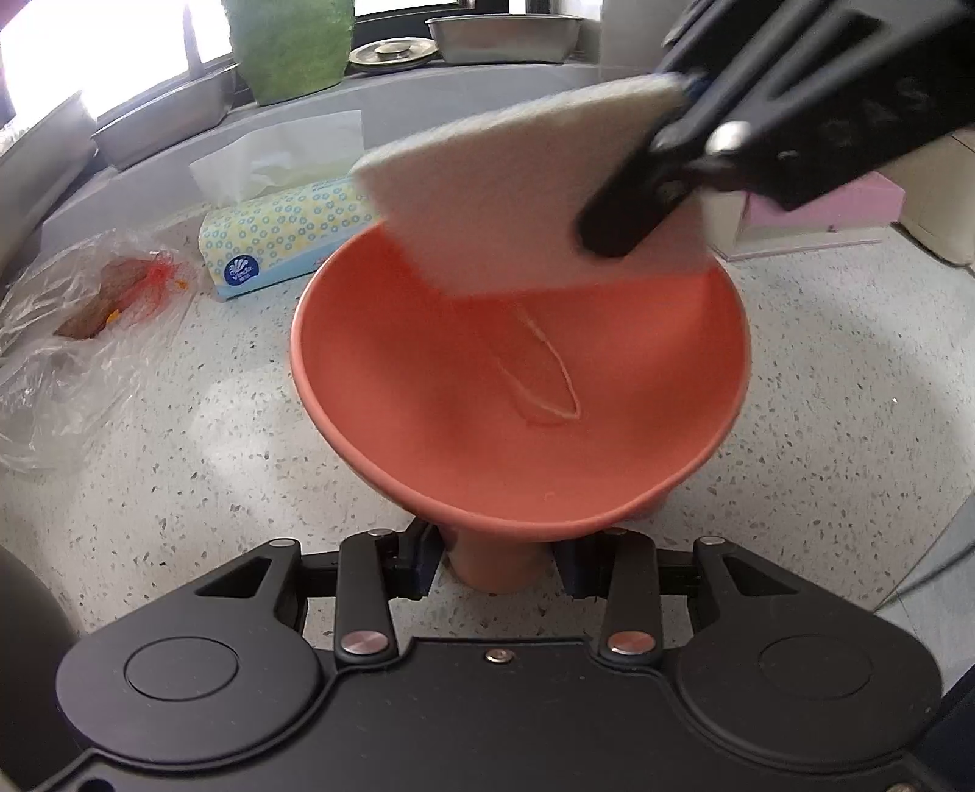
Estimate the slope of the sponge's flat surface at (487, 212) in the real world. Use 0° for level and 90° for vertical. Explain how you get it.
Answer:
Normal (right, down, forward): x=-0.24, y=0.79, z=-0.57
Up: x=-0.04, y=-0.64, z=-0.76
Result: 86°
